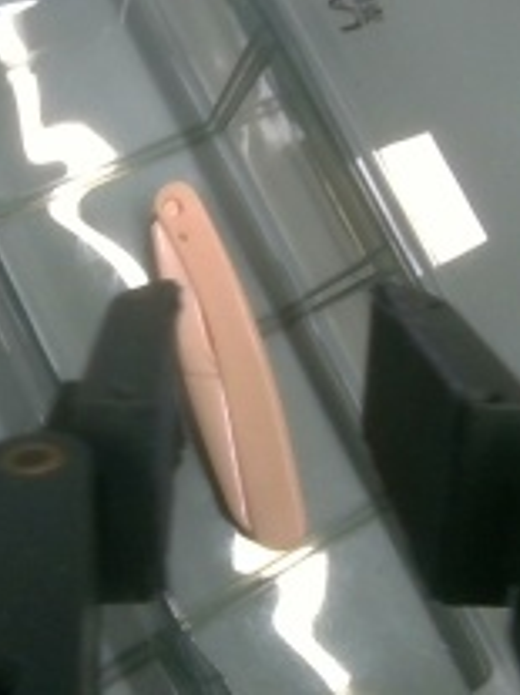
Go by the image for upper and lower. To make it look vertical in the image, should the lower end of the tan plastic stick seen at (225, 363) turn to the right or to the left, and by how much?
turn it left by 15°
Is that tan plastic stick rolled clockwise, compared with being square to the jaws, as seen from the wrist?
nope
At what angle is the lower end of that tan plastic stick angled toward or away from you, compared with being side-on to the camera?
away by 1°
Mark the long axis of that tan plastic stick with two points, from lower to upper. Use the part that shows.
(277, 551) and (175, 183)
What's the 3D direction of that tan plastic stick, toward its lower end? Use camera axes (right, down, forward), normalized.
x=0.27, y=0.96, z=0.01
